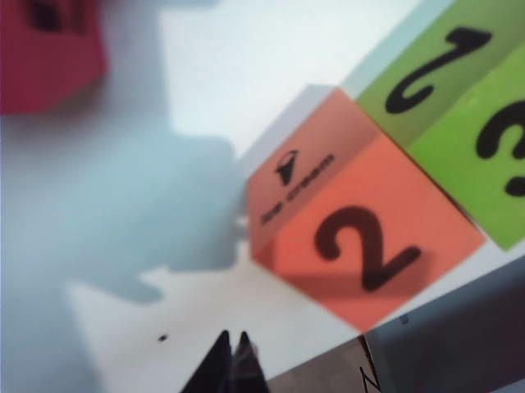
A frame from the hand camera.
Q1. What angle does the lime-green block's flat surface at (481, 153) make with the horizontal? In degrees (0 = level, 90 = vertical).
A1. 3 deg.

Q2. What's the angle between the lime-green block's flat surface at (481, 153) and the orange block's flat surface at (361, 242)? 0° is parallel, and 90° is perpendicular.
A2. 2 deg.

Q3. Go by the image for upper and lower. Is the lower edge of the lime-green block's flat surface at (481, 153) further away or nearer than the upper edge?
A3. Further away.

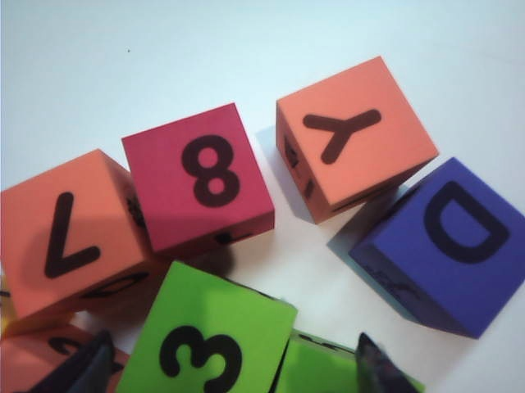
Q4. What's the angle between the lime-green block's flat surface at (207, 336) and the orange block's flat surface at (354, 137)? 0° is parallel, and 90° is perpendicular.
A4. 0 deg.

